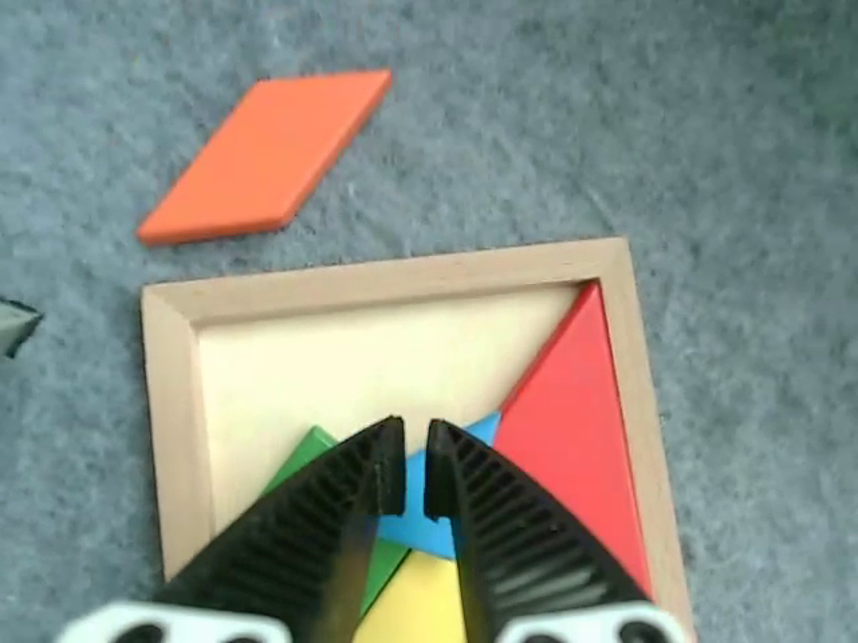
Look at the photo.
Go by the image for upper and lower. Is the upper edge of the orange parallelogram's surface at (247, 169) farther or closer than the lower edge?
Farther
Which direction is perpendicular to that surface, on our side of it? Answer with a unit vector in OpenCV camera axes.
[0.12, -0.11, -0.99]
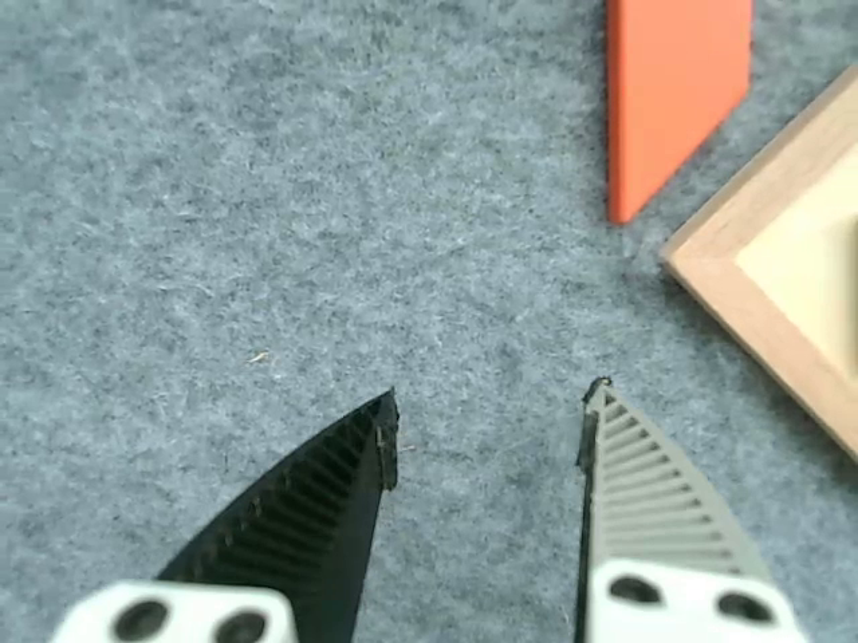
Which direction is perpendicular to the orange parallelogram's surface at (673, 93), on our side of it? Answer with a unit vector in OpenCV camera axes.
[-0.01, 0.25, -0.97]
